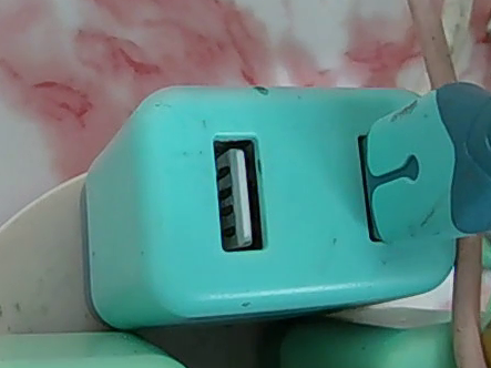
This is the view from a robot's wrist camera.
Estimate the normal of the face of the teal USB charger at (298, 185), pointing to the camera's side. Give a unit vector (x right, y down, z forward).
(0.27, -0.20, -0.94)
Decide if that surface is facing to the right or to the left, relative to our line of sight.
right
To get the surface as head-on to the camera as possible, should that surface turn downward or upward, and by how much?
turn it 12° down
